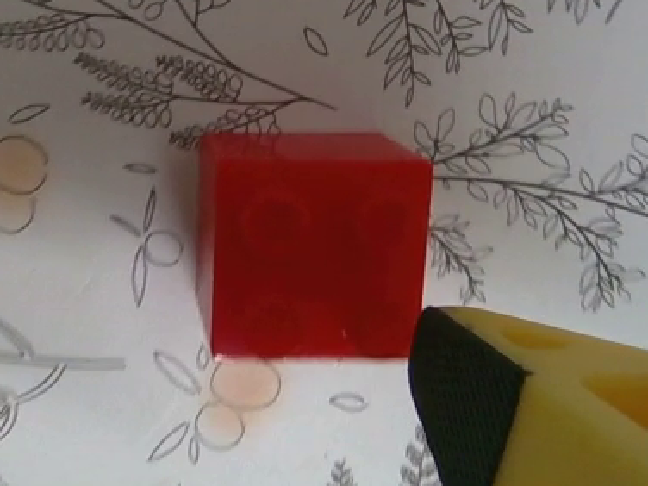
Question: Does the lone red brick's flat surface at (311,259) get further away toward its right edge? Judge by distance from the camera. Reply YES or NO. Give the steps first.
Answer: Normal (right, down, forward): (0.28, 0.35, -0.89)
Result: YES

